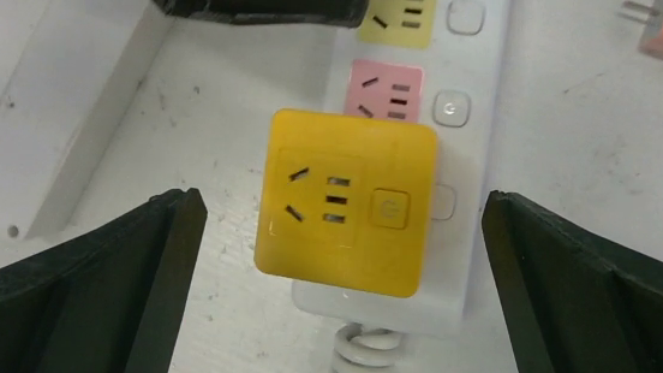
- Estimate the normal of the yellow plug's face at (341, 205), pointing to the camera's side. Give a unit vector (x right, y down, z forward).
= x=-0.22, y=0.06, z=-0.97
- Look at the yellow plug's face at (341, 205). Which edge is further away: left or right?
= The left edge
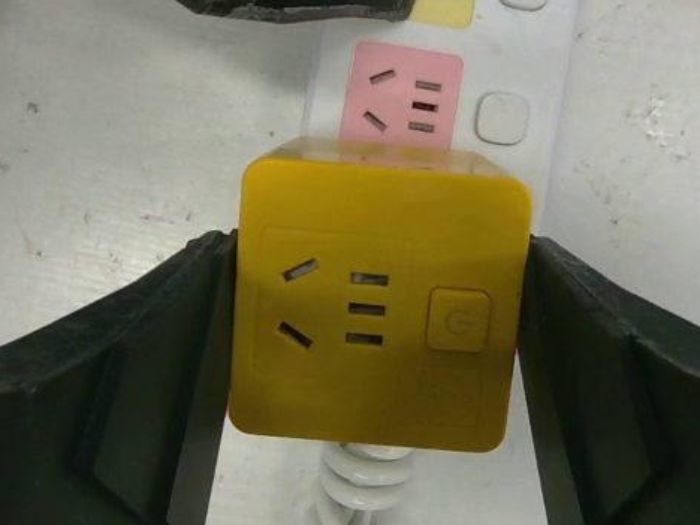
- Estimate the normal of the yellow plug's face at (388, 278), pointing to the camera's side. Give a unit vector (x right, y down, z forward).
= x=-0.06, y=0.23, z=-0.97
